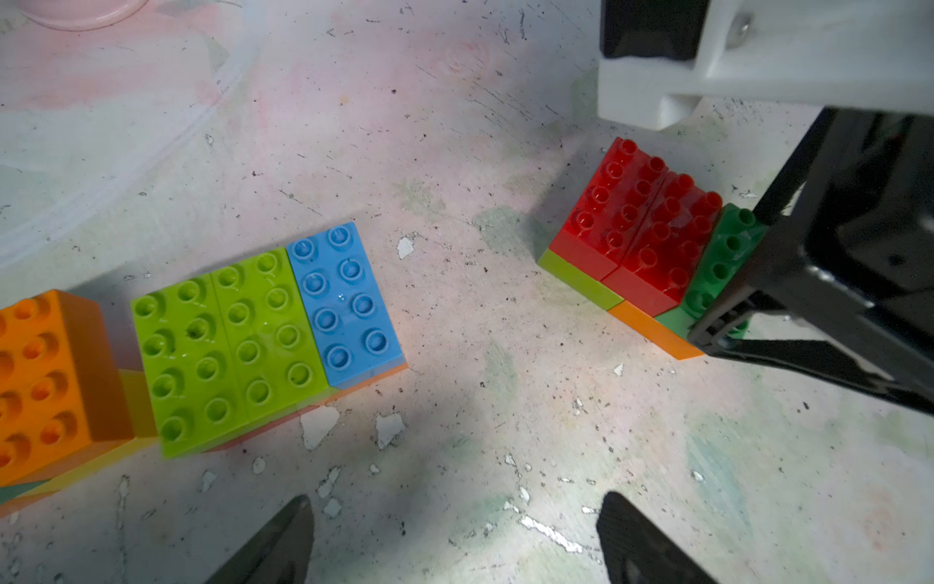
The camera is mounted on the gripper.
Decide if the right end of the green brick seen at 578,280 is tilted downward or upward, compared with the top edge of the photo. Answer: Down
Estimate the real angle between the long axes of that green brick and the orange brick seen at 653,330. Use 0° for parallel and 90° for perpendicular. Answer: 2 deg
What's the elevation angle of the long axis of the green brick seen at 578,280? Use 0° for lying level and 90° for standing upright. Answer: 1 deg
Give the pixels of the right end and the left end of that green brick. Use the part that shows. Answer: 617,307 and 541,256
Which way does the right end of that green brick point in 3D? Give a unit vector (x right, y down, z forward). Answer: (0.83, 0.55, -0.11)
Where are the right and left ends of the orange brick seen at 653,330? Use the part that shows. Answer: 698,360 and 613,303
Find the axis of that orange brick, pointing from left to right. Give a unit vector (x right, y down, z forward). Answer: (0.84, 0.54, -0.08)
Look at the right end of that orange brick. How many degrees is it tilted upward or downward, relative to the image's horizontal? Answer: Down by 34 deg
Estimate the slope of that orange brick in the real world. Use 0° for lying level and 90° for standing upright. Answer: 1 deg
